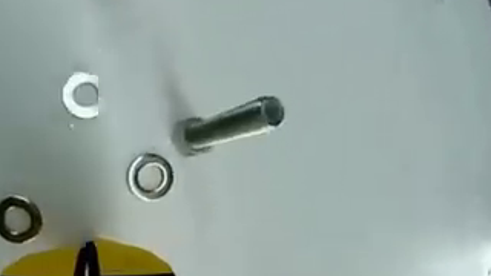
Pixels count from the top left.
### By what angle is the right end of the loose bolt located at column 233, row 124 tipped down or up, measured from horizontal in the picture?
up by 15 degrees

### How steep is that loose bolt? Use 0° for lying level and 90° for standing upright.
88 degrees

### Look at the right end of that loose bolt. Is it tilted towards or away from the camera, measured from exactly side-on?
towards

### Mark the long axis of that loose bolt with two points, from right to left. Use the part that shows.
column 284, row 110 and column 181, row 137

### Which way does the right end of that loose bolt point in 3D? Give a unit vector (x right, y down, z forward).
(0.52, -0.08, -0.85)

